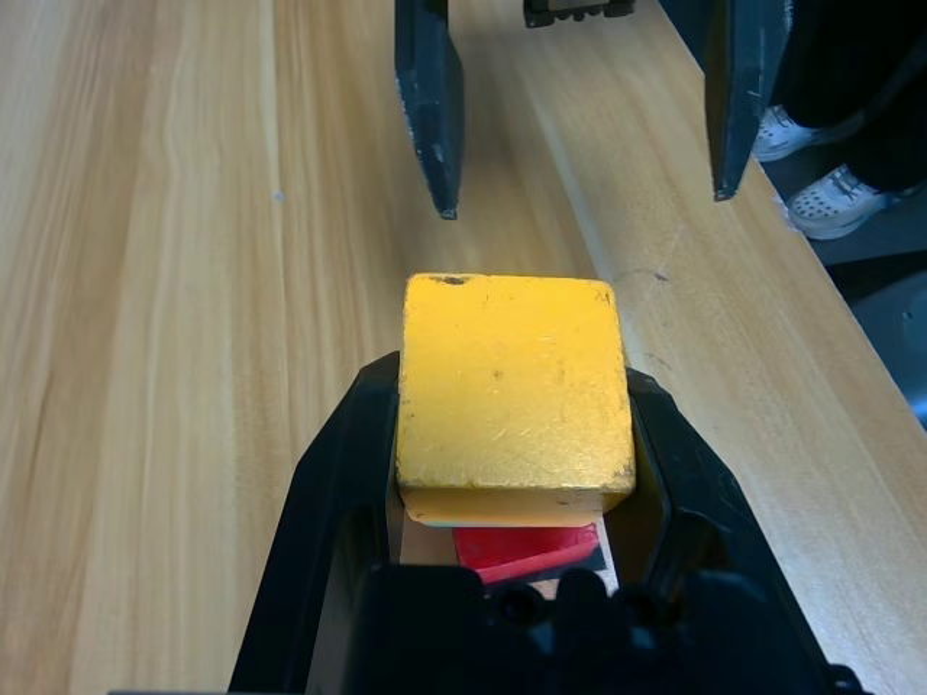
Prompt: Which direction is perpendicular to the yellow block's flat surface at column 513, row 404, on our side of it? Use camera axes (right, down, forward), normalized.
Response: [0.02, -0.39, -0.92]

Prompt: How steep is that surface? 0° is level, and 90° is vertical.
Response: 9°.

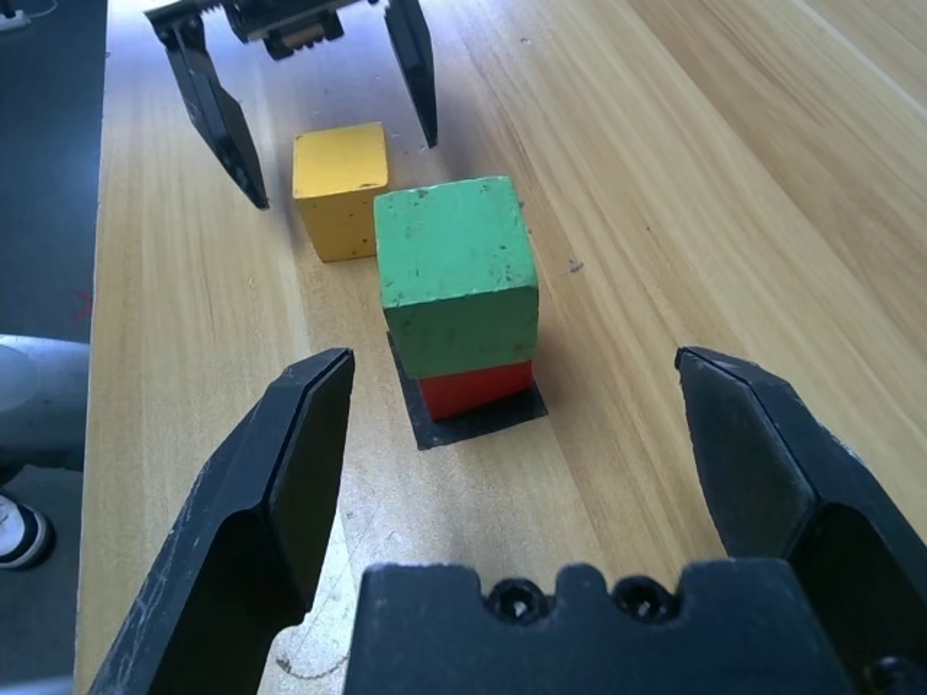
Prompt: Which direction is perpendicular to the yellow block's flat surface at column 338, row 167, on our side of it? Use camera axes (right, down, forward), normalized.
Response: [-0.04, -0.48, -0.88]

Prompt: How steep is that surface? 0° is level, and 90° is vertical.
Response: 3°.

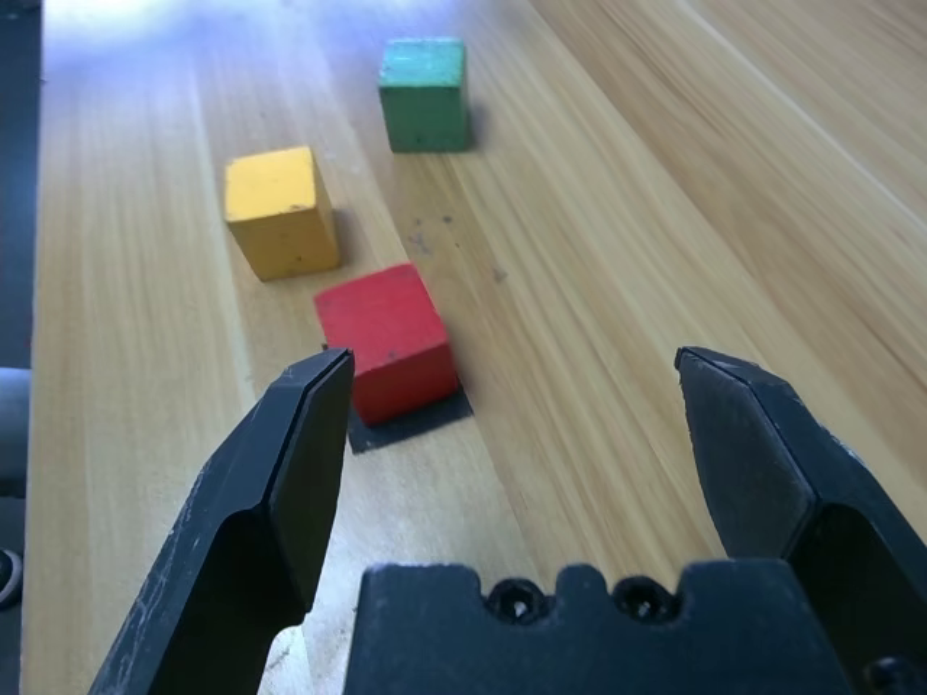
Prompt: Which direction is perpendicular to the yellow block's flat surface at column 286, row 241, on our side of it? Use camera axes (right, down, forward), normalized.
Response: [0.22, 0.84, -0.49]

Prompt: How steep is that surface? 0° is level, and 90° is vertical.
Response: 89°.

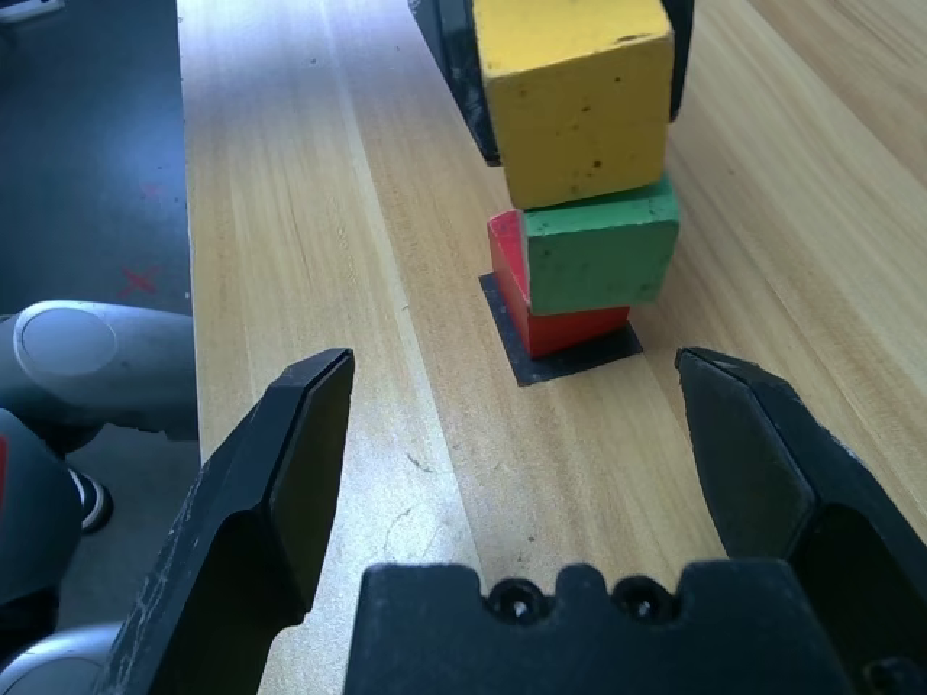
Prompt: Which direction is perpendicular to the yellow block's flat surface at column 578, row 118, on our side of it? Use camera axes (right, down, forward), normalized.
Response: [0.03, 0.80, -0.59]

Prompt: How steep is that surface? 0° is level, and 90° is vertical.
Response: 82°.

